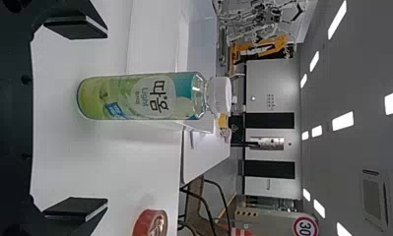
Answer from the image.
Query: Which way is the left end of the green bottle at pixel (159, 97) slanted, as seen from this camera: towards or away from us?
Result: Away
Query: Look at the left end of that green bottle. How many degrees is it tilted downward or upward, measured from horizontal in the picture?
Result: 3° down
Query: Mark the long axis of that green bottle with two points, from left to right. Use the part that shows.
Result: (77, 102) and (231, 93)
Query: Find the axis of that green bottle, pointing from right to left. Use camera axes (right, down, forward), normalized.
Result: x=-0.97, y=0.04, z=0.24
